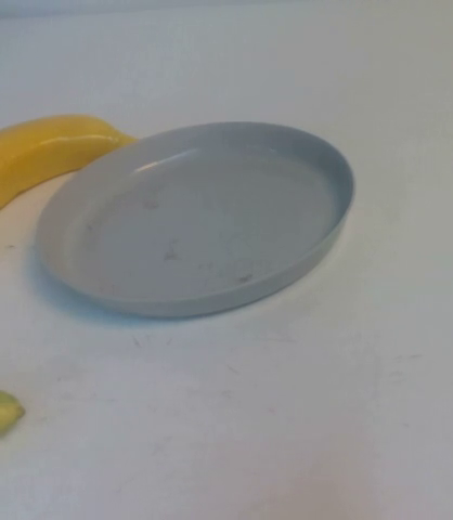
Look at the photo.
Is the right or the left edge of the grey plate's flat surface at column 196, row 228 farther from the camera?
Left
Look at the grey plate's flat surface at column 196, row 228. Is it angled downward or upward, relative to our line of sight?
Up
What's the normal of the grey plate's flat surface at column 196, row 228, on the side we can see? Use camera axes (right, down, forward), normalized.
[-0.17, -0.78, -0.60]
